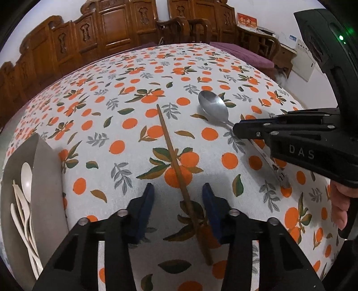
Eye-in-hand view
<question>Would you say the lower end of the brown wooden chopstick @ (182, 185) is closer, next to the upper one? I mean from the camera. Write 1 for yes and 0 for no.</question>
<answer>1</answer>
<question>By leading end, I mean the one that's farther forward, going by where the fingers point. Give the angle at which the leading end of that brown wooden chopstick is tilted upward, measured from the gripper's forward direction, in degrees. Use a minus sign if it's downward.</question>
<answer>41</answer>
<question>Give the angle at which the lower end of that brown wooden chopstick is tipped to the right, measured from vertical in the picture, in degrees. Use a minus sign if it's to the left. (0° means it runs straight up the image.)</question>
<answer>18</answer>
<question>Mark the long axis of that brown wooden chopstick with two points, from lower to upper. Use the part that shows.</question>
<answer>(209, 265) and (157, 104)</answer>
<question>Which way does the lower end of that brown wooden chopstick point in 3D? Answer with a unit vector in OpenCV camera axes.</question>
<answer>(0.28, 0.78, -0.56)</answer>
